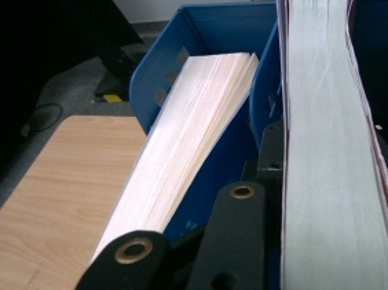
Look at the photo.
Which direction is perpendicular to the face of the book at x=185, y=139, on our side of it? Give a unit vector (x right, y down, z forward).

(-0.47, -0.50, -0.73)

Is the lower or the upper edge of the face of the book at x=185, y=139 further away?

The upper edge

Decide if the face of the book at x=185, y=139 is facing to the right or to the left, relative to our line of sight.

To the left

